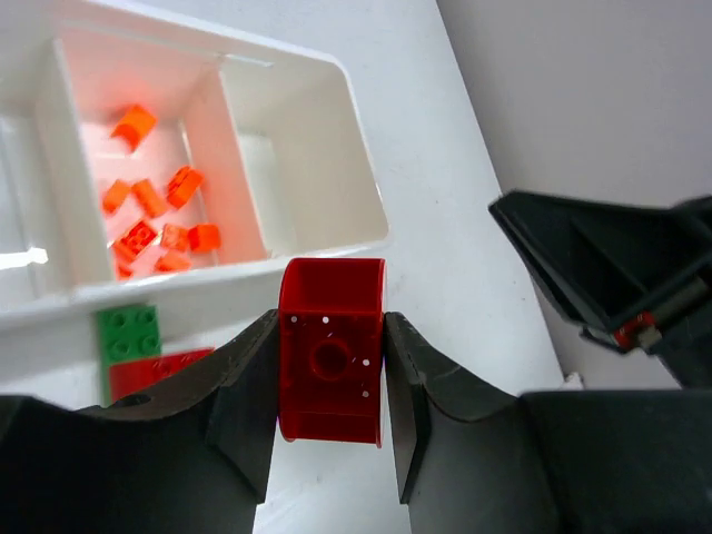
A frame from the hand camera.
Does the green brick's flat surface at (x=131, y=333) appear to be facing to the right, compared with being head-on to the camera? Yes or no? Yes
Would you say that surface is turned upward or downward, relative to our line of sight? Upward
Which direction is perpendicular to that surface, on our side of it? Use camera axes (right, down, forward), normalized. [0.64, -0.26, -0.72]
